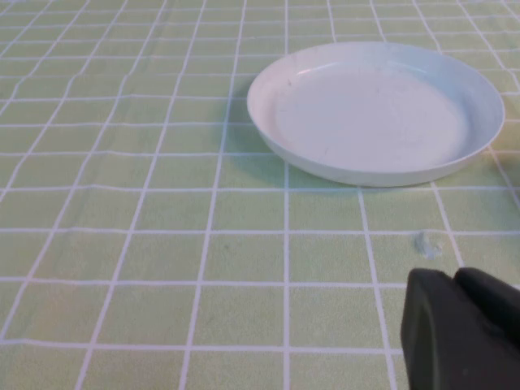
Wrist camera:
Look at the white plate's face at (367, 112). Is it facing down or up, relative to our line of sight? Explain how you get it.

Normal (right, down, forward): x=-0.06, y=-0.74, z=-0.67
Result: up

